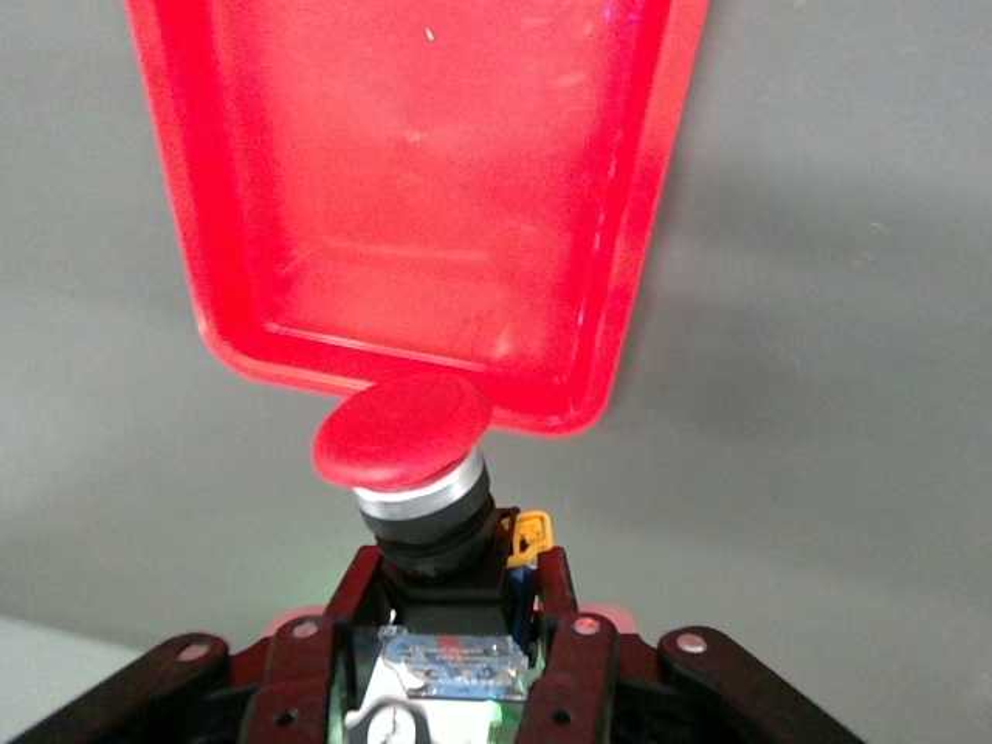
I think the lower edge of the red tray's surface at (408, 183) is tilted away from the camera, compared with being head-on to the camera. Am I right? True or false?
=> true
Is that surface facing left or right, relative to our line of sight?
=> left
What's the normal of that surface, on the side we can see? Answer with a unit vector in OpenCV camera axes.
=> (-0.19, 0.53, -0.82)
